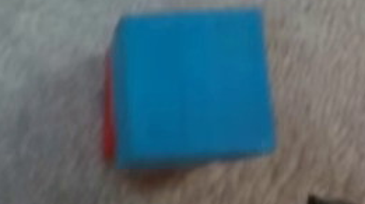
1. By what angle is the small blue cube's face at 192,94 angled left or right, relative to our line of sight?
Right by 12 degrees
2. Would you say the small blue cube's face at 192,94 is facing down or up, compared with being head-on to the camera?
Up
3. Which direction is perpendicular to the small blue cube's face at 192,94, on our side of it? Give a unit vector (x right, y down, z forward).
[0.19, -0.17, -0.97]
